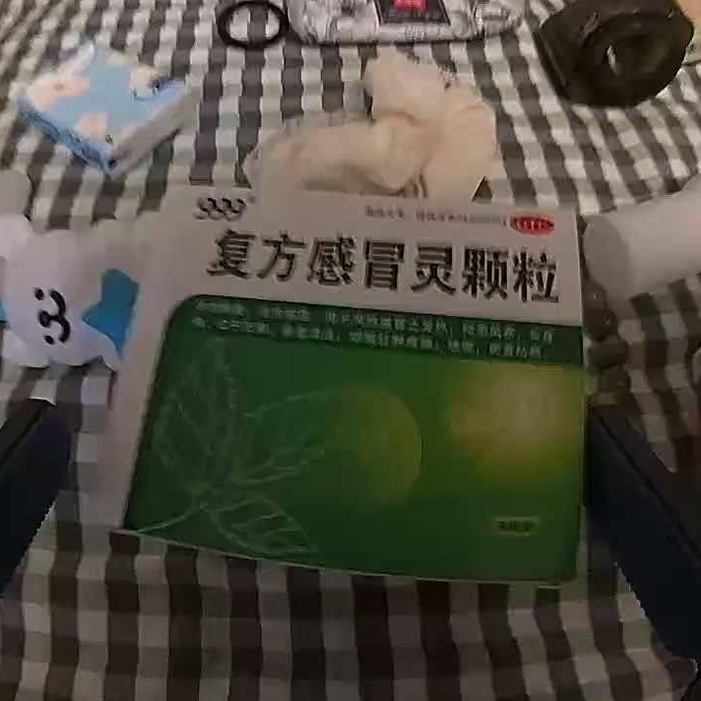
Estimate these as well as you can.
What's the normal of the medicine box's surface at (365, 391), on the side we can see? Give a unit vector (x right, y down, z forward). x=-0.06, y=-0.31, z=-0.95
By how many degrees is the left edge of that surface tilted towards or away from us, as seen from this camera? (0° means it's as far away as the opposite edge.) 2 degrees away.
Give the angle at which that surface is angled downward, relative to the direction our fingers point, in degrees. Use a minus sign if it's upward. -44
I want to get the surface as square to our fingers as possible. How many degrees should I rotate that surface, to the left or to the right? Turn it 9 degrees right.
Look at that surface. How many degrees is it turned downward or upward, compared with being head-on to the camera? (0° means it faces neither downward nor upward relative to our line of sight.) 14 degrees up.
